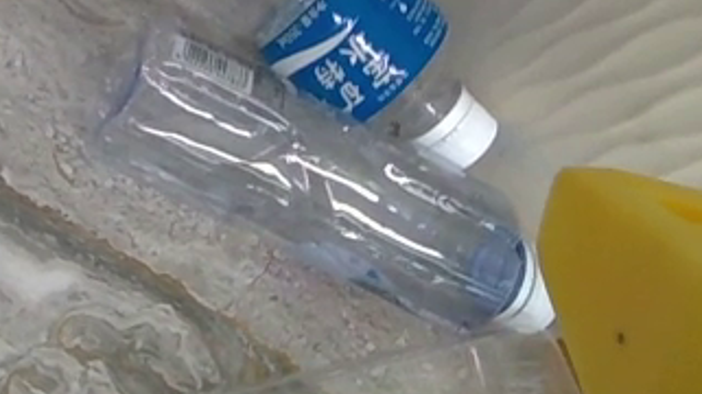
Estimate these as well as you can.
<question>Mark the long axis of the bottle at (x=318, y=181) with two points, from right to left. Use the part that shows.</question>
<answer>(x=555, y=312) and (x=120, y=72)</answer>
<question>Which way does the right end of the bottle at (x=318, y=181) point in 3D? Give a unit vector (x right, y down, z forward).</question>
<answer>x=0.78, y=0.40, z=0.48</answer>
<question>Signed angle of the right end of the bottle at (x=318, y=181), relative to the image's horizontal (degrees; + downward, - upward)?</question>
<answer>29</answer>
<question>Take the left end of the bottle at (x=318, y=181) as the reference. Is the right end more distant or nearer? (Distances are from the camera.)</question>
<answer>more distant</answer>
